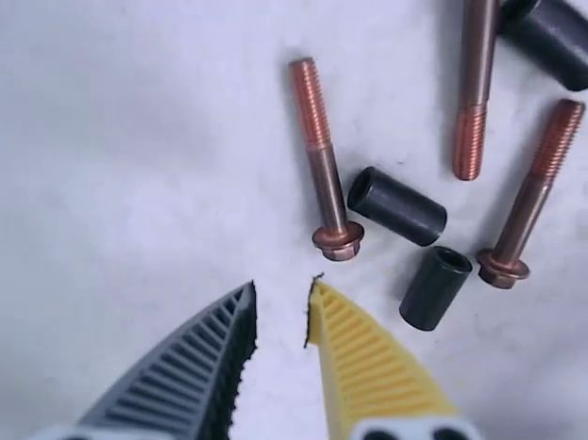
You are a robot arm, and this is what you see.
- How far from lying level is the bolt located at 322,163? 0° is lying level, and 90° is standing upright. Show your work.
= Ends: lower 342,261; upper 301,58
Axis, upper to lower (right, down, forward): [0.22, 0.91, 0.35]
Up: [0.02, 0.46, -0.89]
Result: 6°
